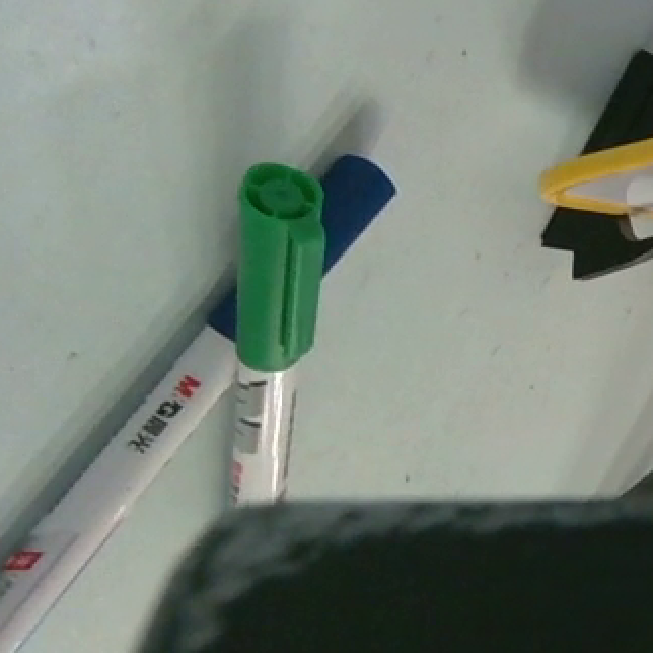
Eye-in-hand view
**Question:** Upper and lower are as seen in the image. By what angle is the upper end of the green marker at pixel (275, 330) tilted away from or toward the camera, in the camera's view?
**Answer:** 51 degrees toward

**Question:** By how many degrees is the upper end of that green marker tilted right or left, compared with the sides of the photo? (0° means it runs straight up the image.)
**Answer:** 7 degrees right

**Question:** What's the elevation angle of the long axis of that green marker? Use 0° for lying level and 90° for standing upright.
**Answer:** 7 degrees

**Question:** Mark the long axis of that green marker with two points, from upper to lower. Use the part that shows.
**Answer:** (294, 166) and (255, 503)

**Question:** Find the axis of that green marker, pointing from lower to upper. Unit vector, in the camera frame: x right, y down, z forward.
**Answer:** x=0.08, y=-0.65, z=-0.76

